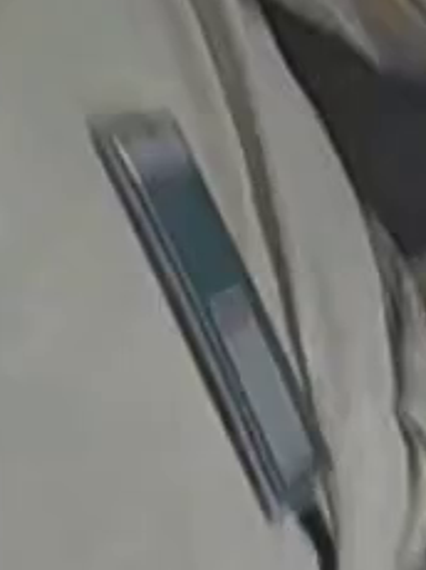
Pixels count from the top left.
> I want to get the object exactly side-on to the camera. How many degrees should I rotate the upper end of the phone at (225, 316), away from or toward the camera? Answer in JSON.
{"turn": "none", "degrees": 0}
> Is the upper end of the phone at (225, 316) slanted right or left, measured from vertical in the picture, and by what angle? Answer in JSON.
{"direction": "left", "degrees": 24}
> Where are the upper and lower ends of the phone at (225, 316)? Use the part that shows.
(127, 107) and (313, 531)
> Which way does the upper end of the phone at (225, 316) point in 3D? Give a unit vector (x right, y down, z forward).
[-0.42, -0.91, 0.03]
